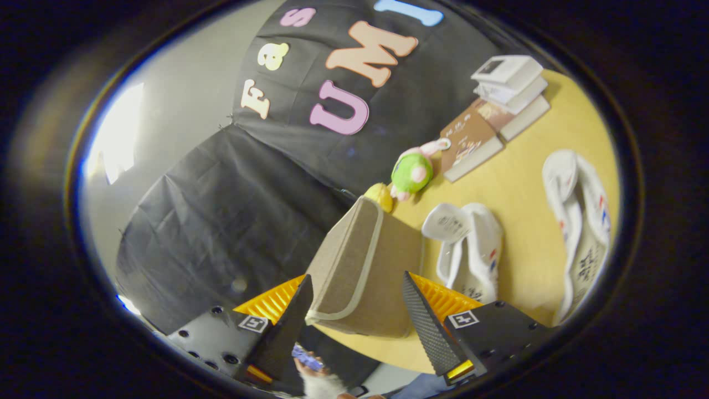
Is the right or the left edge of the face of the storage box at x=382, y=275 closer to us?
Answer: left
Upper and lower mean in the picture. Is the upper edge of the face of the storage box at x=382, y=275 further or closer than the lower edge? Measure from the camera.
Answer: further
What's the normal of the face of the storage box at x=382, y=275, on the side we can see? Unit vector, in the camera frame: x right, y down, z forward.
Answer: [0.50, -0.55, -0.67]
